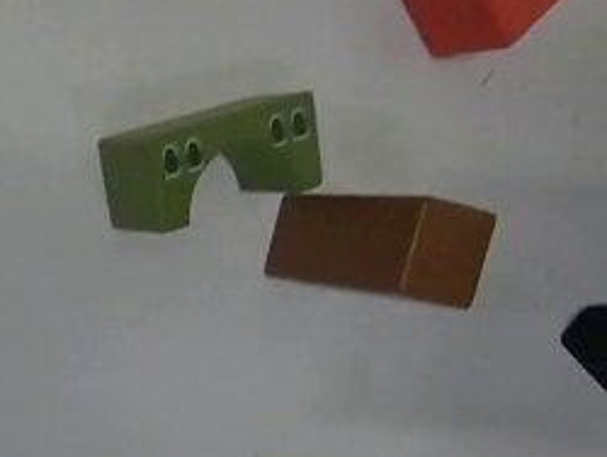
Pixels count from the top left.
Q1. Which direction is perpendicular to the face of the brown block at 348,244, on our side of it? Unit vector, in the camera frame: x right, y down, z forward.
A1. [-0.73, -0.19, -0.66]

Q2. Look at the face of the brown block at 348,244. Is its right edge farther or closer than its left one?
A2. Closer.

